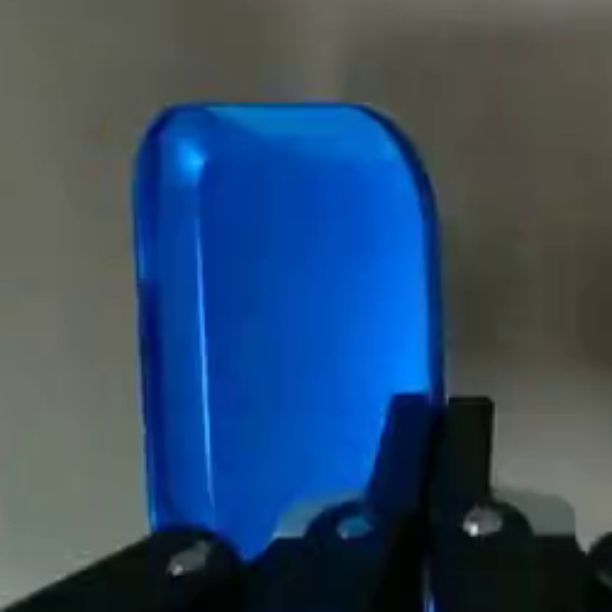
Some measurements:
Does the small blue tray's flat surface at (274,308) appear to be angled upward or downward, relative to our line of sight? downward
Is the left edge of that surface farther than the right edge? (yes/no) yes
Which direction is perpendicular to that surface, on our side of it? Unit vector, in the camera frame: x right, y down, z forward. x=-0.44, y=0.25, z=-0.86
